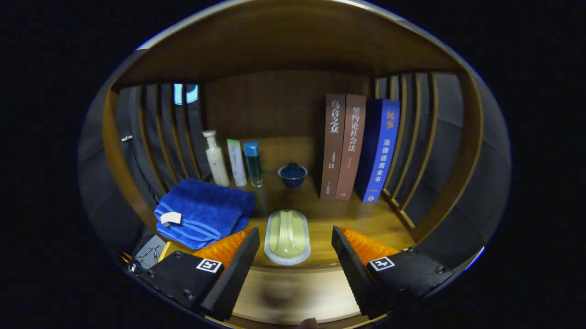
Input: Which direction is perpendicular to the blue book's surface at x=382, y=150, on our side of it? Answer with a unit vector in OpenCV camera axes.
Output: x=-0.19, y=0.41, z=-0.89
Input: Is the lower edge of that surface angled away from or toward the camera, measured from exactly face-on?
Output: Away.
